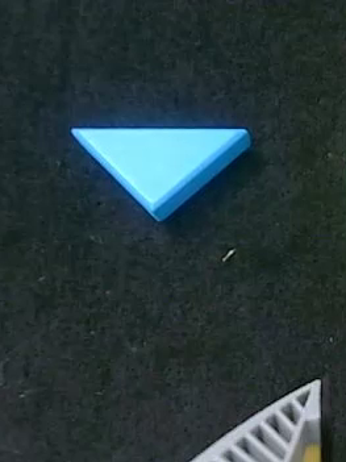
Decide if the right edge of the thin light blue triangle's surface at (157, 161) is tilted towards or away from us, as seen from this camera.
Towards
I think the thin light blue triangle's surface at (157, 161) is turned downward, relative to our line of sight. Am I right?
Nope
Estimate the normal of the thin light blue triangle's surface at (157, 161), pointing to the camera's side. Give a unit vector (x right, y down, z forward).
[-0.27, -0.40, -0.88]
